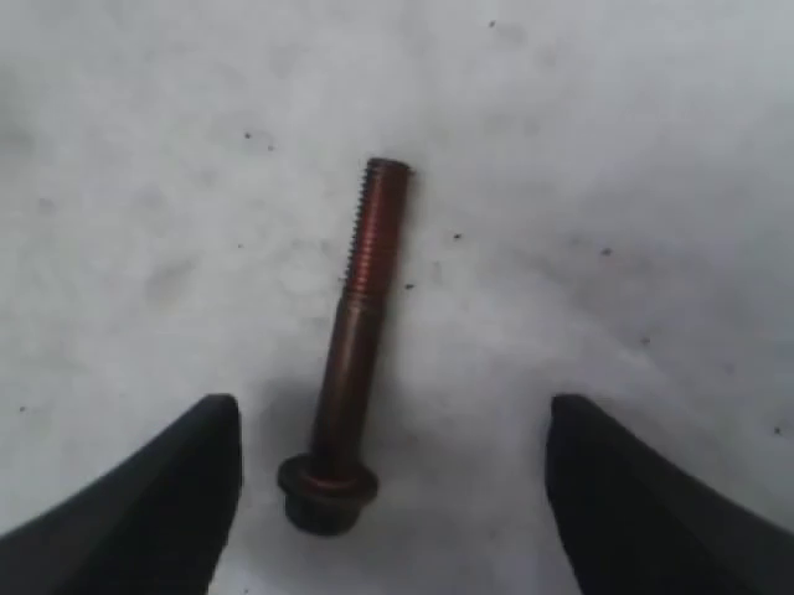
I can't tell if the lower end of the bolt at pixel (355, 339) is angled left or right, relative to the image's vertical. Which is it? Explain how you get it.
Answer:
Ends: lower (313, 534); upper (394, 161)
Result: left
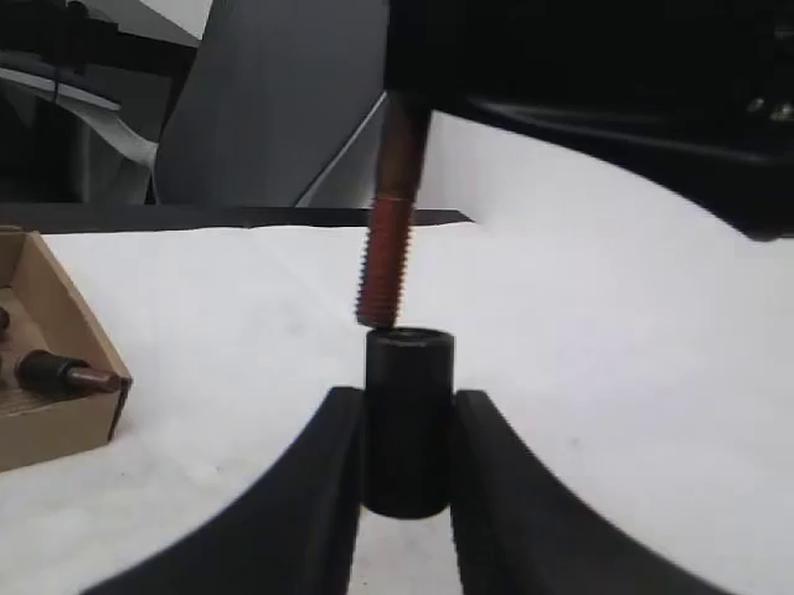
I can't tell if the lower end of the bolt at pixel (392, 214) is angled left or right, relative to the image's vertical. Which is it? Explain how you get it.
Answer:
Ends: lower (374, 327); upper (411, 96)
Result: left
